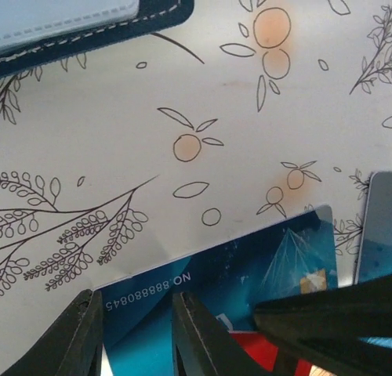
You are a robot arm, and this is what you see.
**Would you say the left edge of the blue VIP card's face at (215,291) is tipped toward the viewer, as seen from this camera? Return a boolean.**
True

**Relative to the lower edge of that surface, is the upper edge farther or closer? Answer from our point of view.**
Closer

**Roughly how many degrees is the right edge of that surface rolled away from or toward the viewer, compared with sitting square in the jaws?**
17 degrees away from the viewer

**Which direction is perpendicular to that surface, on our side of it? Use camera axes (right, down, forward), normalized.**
(0.45, 0.17, -0.88)

